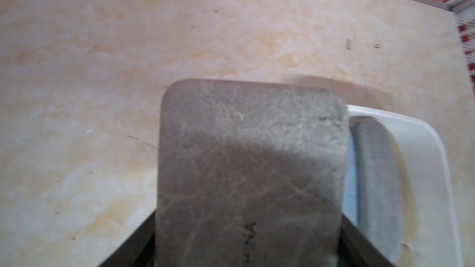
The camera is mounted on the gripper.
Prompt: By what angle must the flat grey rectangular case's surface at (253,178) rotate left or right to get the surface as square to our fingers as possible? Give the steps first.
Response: Normal (right, down, forward): x=-0.02, y=0.21, z=-0.98
Fingers: x=0.02, y=-0.59, z=0.80
Result: Turn it left by 1 deg

